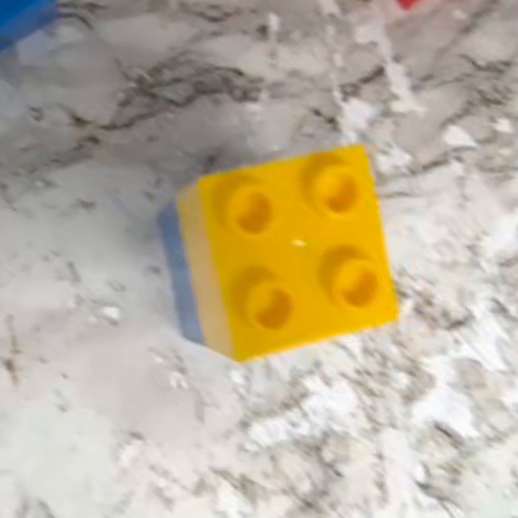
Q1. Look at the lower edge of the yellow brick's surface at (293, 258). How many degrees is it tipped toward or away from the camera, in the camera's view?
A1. away by 2 degrees

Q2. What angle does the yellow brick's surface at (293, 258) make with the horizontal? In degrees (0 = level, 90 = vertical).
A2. 5 degrees

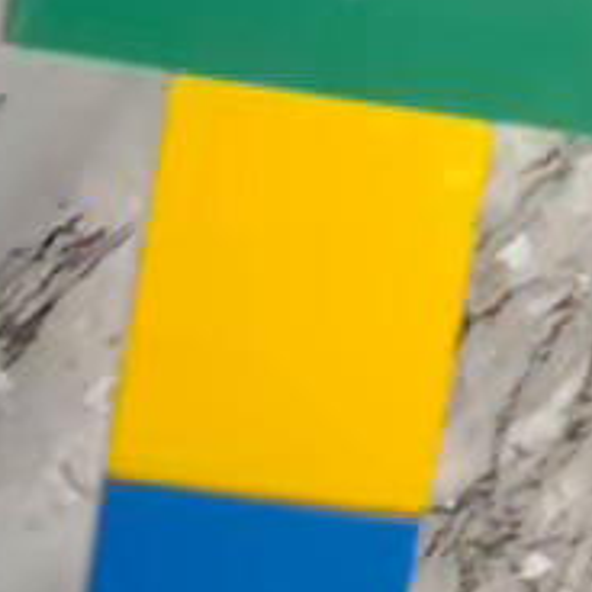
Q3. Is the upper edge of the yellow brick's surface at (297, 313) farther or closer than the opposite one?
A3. closer

